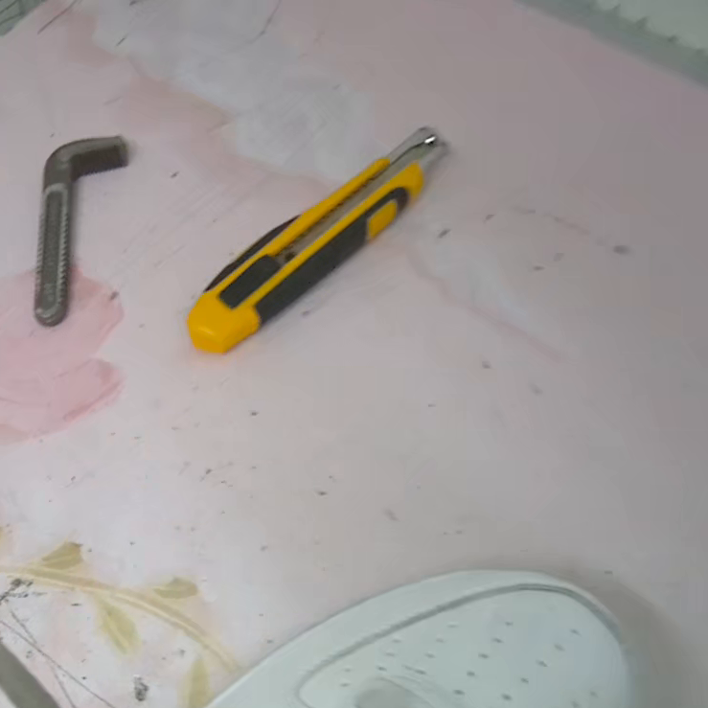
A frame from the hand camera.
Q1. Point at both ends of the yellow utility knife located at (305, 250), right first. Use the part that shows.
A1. (444, 144) and (190, 337)

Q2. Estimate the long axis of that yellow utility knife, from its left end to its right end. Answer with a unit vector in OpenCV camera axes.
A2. [0.71, -0.51, 0.49]

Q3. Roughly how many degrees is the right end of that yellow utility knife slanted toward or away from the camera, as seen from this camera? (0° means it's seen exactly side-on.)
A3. 31° away.

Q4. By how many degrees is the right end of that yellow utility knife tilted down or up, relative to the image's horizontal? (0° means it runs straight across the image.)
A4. 37° up.

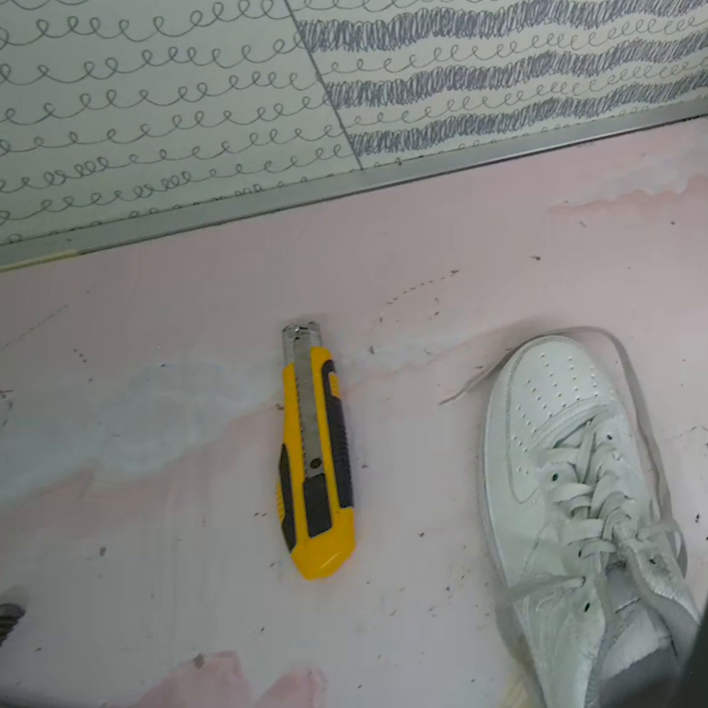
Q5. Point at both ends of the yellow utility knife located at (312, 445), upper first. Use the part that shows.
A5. (305, 322) and (320, 578)

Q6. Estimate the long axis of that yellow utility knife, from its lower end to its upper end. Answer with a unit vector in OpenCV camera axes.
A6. [-0.14, -0.86, 0.49]

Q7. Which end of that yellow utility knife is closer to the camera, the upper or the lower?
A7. Lower.

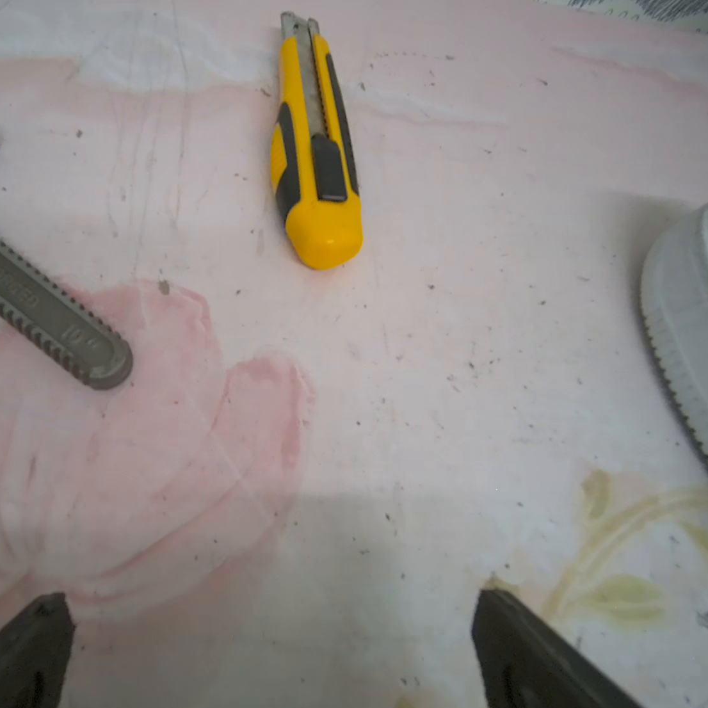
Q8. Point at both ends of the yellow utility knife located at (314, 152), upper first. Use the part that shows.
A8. (299, 8) and (326, 269)

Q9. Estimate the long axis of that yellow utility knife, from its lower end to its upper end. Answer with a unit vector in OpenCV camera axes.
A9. [-0.11, -0.86, 0.49]

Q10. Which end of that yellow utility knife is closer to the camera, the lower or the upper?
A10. Lower.

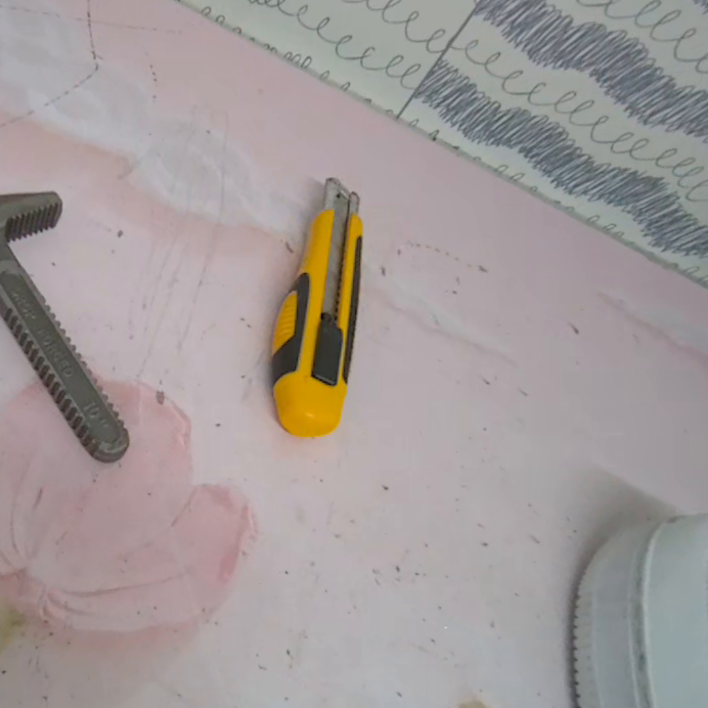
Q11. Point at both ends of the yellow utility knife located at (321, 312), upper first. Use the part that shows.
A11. (345, 180) and (298, 435)

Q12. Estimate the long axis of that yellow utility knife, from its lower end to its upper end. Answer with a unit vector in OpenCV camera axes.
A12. [0.08, -0.69, 0.72]

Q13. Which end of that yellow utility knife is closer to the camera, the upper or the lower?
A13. Lower.

